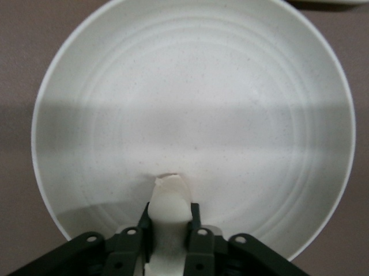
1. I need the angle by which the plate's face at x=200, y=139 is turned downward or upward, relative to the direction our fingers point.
6 degrees downward
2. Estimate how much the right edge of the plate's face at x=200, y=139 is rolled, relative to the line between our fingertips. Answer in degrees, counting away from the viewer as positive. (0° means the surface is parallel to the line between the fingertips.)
3
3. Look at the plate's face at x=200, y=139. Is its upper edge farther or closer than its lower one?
closer
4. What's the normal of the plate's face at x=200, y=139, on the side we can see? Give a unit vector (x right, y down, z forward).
x=0.05, y=0.18, z=-0.98
